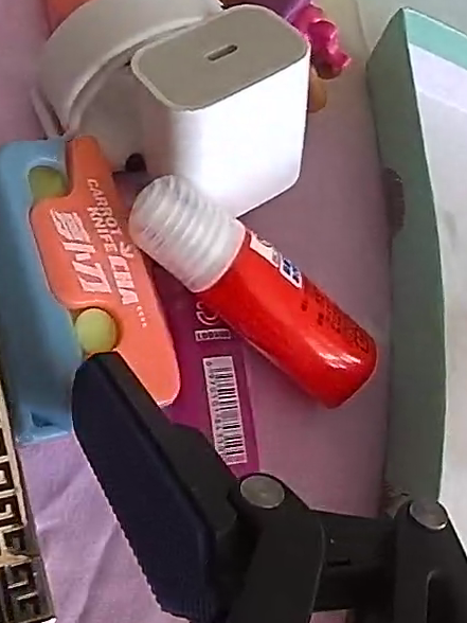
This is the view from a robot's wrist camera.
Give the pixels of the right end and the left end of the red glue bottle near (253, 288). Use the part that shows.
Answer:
(361, 387) and (140, 193)
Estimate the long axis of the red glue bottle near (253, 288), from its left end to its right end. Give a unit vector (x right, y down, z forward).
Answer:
[0.73, 0.60, 0.32]
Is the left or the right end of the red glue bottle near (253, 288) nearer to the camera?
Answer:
Left.
